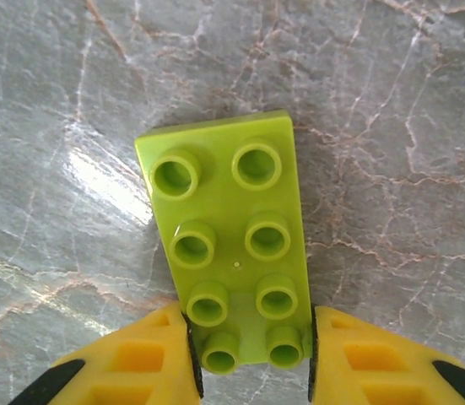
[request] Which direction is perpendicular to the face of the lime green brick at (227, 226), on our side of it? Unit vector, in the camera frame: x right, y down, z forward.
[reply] x=-0.07, y=0.39, z=-0.92
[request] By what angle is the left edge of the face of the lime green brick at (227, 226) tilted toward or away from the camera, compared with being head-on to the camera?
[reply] Away by 5°.
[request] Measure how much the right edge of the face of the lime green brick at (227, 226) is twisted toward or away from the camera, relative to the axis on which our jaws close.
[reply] 0°.
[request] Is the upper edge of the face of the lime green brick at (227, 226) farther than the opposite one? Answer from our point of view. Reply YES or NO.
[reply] NO
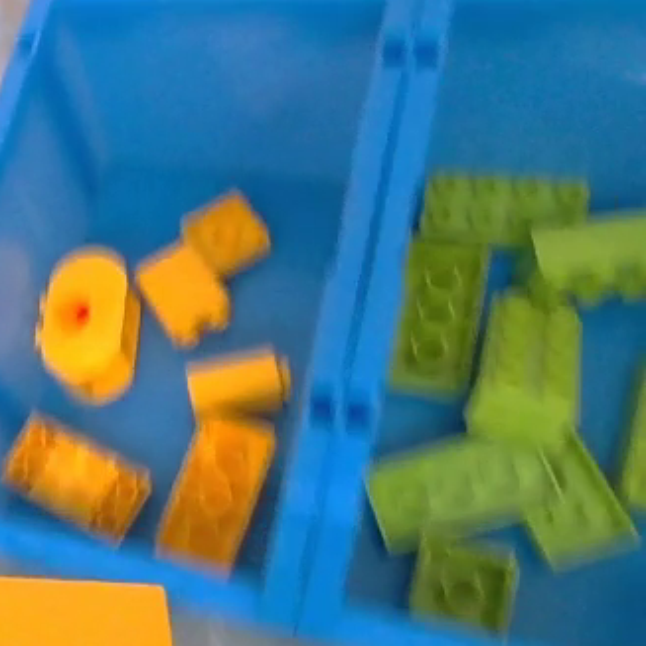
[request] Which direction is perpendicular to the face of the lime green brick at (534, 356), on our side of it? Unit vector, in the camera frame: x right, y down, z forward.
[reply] x=0.14, y=-0.72, z=-0.68
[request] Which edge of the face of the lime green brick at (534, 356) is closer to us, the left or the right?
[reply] Left.
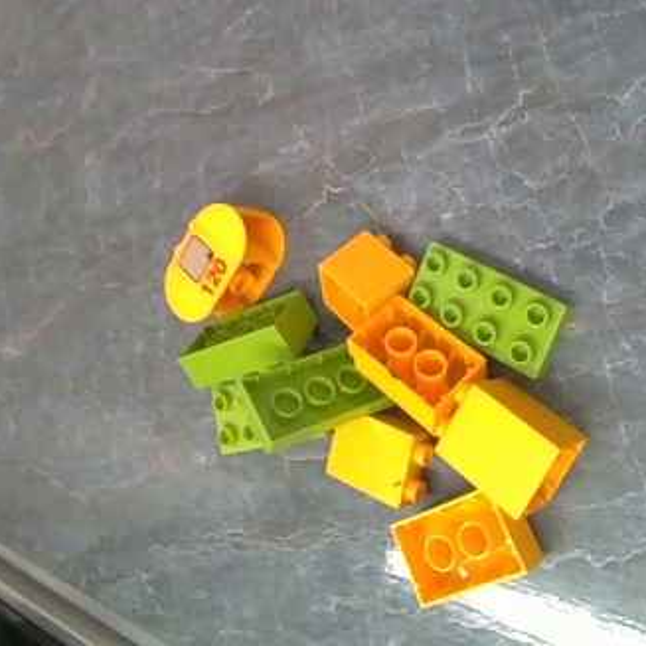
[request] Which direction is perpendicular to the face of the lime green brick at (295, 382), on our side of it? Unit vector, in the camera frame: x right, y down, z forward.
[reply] x=0.22, y=-0.50, z=-0.84
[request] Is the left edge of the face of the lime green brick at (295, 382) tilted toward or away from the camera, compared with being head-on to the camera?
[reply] Toward.
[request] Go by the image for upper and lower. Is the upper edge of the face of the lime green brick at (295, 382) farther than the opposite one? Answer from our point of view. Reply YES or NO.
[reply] YES
